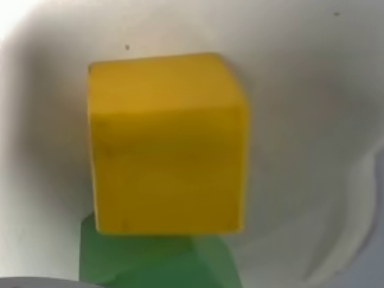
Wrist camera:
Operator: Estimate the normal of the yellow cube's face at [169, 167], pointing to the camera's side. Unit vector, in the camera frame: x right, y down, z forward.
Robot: x=0.17, y=0.44, z=-0.88
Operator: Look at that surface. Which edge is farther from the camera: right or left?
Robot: right
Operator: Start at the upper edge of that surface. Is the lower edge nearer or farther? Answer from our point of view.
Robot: farther
